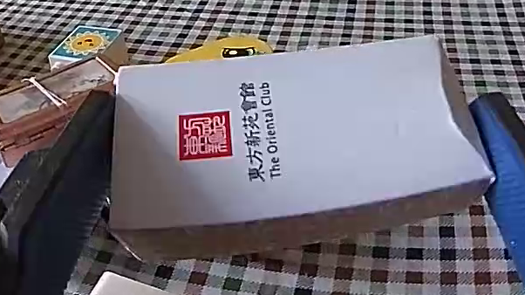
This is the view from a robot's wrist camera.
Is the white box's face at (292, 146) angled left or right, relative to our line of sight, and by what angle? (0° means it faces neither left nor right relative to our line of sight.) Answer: 3° left
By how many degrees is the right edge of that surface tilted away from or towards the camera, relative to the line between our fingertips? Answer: 3° towards the camera
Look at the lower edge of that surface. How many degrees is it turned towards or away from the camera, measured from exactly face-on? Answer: 26° towards the camera
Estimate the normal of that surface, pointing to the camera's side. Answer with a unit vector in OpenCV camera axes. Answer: x=-0.09, y=-0.44, z=-0.89
